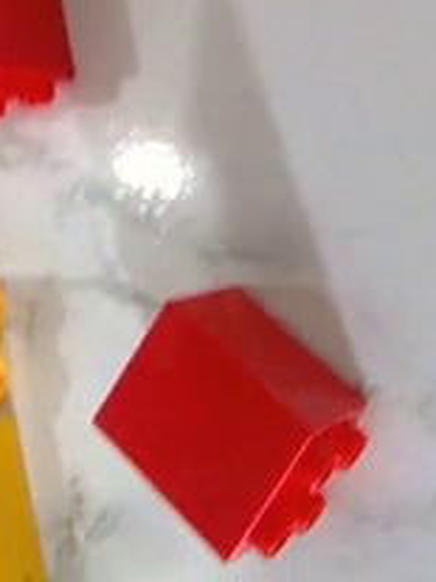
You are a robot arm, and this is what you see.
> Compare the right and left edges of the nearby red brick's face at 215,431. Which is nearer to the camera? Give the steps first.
Normal (right, down, forward): (-0.44, 0.07, -0.90)
Result: The right edge.
